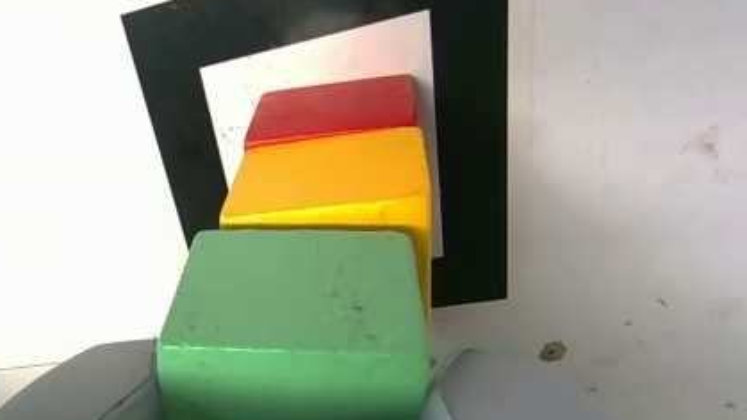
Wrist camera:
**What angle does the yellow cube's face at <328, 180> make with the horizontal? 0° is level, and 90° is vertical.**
89°

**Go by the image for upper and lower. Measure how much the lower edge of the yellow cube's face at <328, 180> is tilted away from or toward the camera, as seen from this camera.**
70° toward the camera

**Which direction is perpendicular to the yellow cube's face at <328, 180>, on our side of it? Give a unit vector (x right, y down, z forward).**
(-0.04, -0.92, -0.39)

